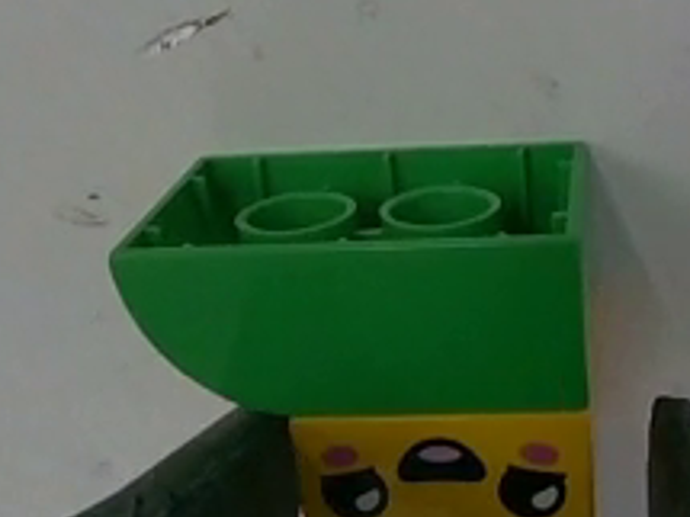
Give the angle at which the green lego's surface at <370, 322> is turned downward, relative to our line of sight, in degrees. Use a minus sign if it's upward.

27

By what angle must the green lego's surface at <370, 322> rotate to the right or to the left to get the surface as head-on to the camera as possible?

turn it right by 11°

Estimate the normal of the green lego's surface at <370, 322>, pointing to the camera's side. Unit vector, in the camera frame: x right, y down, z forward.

x=-0.19, y=0.41, z=-0.89

